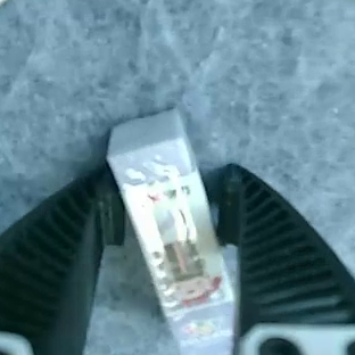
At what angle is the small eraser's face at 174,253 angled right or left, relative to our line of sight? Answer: Right by 5°.
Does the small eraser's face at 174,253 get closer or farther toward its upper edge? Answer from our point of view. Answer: Closer.
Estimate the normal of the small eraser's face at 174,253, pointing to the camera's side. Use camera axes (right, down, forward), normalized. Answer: x=0.07, y=0.55, z=-0.83
